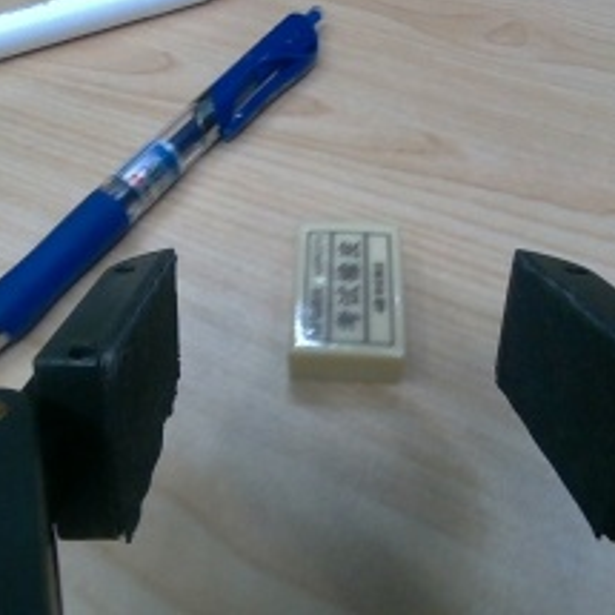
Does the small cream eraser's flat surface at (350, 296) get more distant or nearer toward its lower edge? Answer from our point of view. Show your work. Normal (right, down, forward): [-0.02, -0.51, -0.86]
Result: Nearer
